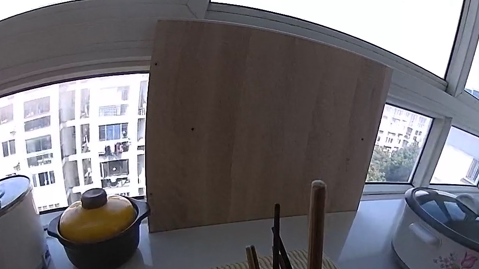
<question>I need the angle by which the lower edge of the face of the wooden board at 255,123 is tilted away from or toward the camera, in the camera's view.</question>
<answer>away by 10°</answer>
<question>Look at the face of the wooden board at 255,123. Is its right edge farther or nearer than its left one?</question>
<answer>farther</answer>
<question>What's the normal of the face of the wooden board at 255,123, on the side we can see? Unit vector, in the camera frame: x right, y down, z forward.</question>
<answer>[0.32, 0.19, -0.93]</answer>
